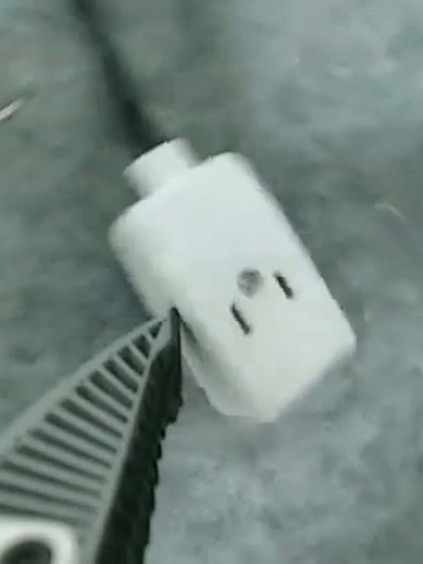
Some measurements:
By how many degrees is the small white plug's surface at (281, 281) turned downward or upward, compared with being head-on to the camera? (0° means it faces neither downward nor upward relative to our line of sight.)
upward by 2 deg
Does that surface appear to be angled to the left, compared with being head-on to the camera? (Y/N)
N
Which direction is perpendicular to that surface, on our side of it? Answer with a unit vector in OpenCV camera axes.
x=0.28, y=-0.03, z=-0.96
